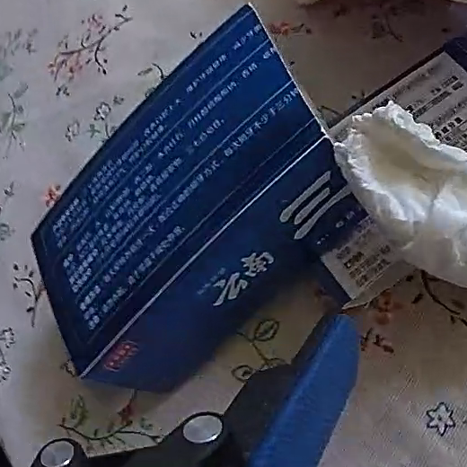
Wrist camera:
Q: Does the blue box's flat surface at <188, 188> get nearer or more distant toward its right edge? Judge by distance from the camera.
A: Nearer
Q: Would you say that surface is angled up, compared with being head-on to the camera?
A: Yes
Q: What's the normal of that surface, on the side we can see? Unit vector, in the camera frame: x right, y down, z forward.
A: (-0.50, -0.16, -0.85)
